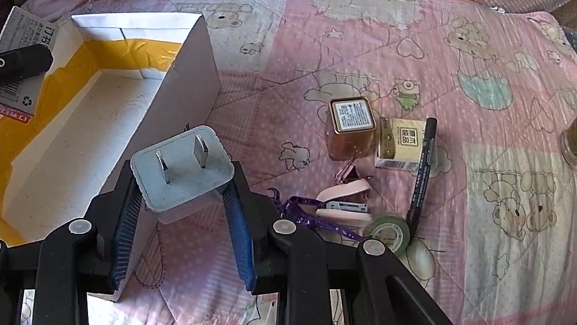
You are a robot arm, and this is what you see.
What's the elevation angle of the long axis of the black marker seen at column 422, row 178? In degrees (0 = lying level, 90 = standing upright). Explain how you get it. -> Ends: lower column 407, row 238; upper column 431, row 117
Axis, upper to lower (right, down, forward): (-0.32, 0.92, -0.23)
Up: (0.02, -0.50, -0.87)
Result: 16 degrees
